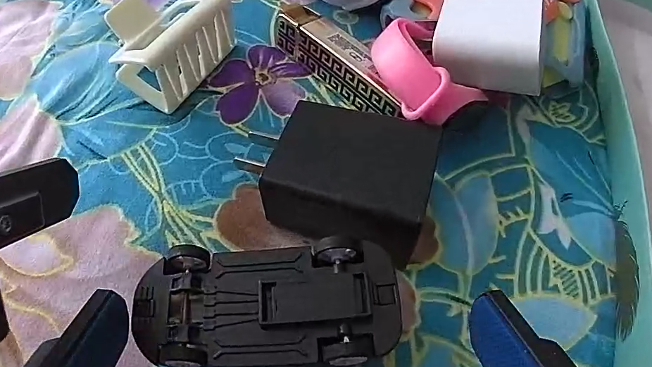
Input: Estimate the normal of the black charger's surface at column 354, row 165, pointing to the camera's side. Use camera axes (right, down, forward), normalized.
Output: [-0.06, -0.54, -0.84]
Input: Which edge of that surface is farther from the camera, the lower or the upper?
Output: upper
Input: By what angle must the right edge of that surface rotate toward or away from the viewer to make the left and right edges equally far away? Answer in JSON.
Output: {"turn": "away", "degrees": 1}
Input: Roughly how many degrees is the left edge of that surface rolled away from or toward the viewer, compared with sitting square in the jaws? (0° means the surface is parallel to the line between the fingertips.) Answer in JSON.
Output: {"direction": "away", "degrees": 7}
